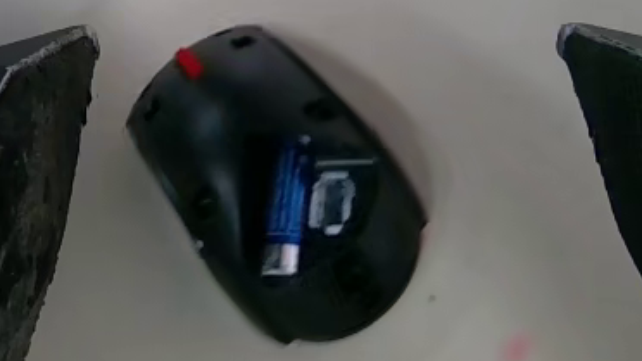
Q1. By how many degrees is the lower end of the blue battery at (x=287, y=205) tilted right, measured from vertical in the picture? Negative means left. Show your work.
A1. Ends: lower (x=278, y=278); upper (x=296, y=135)
Result: -7

